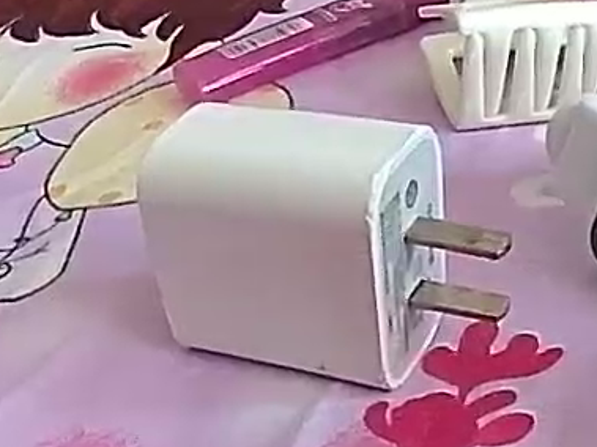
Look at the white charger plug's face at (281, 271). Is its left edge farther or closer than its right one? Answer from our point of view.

Farther

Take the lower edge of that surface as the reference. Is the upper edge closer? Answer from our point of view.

Yes

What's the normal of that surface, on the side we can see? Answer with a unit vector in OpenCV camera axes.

[-0.46, 0.49, -0.74]

